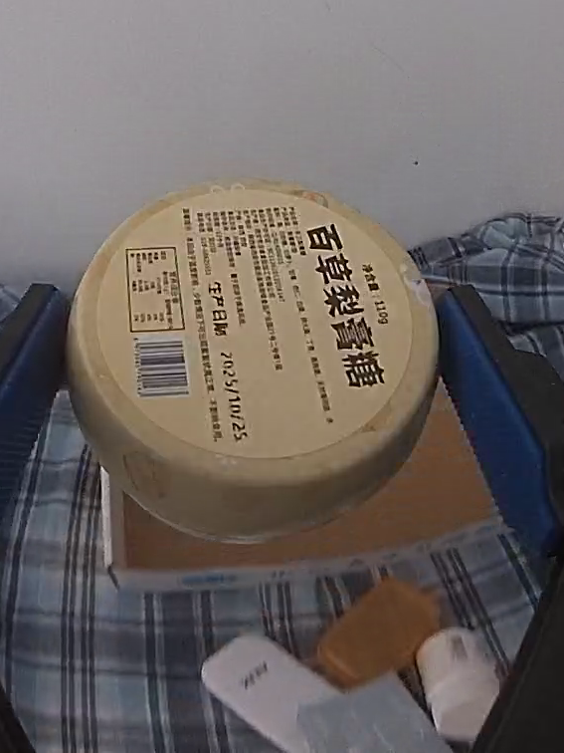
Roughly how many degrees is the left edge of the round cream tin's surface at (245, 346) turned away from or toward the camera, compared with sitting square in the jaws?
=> Toward the camera by 3°
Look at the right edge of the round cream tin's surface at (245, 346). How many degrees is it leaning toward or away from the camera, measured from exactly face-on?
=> Away from the camera by 3°
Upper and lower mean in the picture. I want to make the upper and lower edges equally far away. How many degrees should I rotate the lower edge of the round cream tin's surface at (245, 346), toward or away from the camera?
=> Turn it away from the camera by 30°
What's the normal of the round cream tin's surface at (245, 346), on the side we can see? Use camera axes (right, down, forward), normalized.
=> [0.10, -0.45, -0.89]
